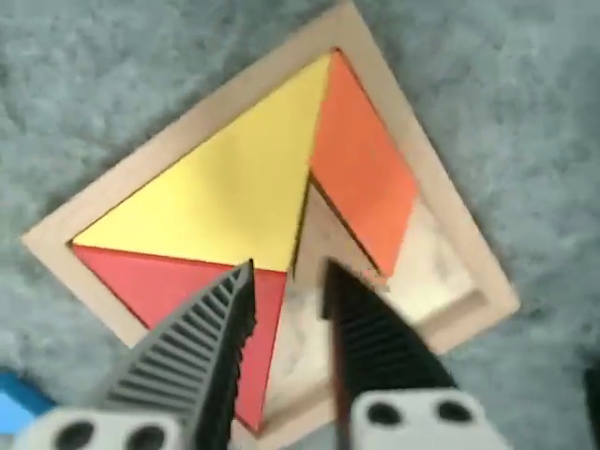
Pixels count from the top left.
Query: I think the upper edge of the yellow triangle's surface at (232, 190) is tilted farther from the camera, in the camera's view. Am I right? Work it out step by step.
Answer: Normal (right, down, forward): x=0.01, y=0.33, z=-0.94
Result: No.
